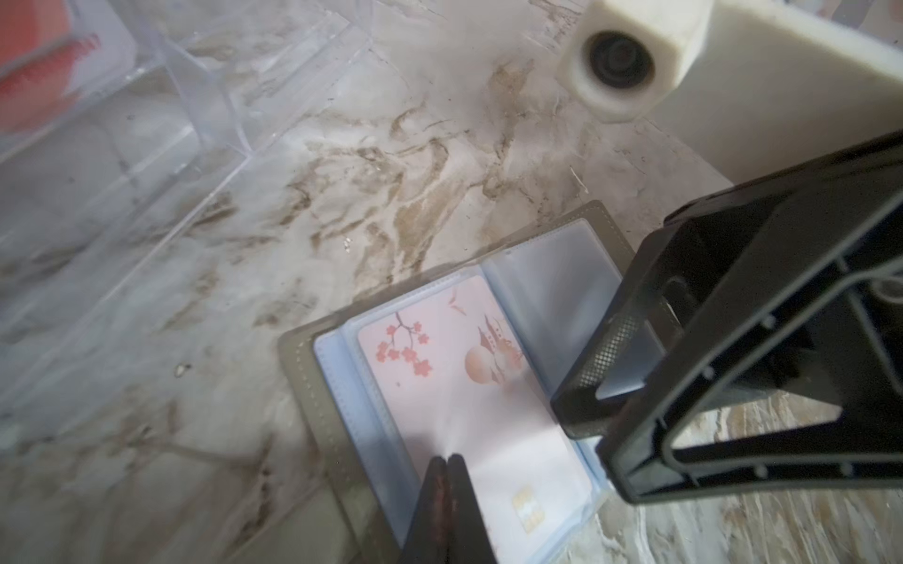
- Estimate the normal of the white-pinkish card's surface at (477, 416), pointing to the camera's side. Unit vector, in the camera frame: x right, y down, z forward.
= (0.33, -0.39, -0.86)
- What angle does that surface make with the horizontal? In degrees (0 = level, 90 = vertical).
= 2°
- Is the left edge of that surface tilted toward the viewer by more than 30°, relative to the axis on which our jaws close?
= no
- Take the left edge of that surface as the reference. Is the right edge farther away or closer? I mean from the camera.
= farther away
